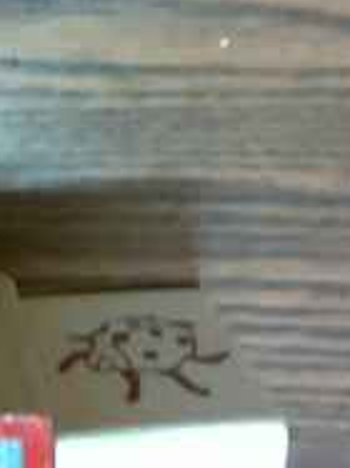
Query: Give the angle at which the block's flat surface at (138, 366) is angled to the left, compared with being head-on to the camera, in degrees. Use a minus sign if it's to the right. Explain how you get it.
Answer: Normal (right, down, forward): x=0.07, y=-0.84, z=-0.53
Result: -7
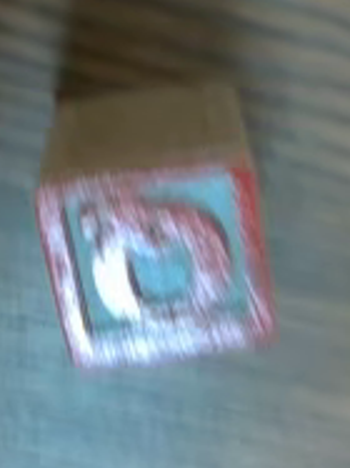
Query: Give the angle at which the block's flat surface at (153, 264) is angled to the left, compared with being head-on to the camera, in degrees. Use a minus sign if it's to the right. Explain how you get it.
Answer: Normal (right, down, forward): x=-0.08, y=0.33, z=-0.94
Result: 7
